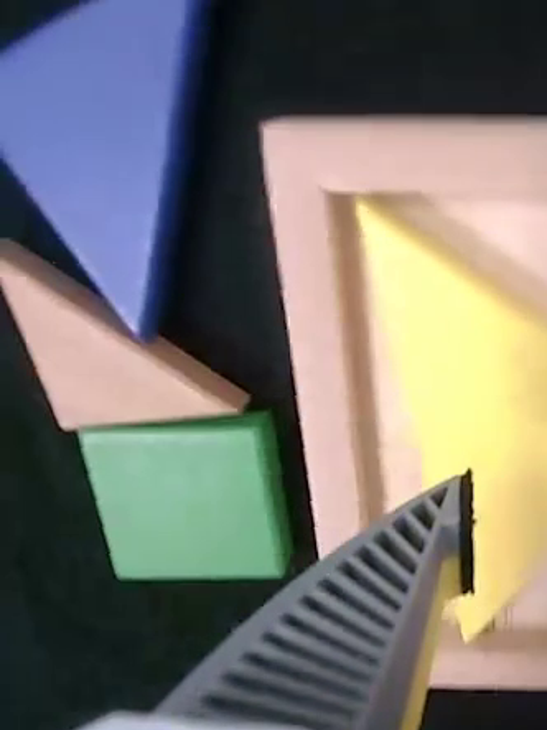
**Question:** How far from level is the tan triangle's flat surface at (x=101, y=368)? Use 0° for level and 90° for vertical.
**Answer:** 3 degrees

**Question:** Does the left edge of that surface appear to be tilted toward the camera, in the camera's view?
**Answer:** nope

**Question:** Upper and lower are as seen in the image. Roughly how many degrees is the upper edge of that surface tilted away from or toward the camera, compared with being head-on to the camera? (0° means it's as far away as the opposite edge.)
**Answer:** 27 degrees toward

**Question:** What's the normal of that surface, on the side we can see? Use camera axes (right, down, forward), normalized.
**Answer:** x=-0.30, y=0.39, z=-0.87

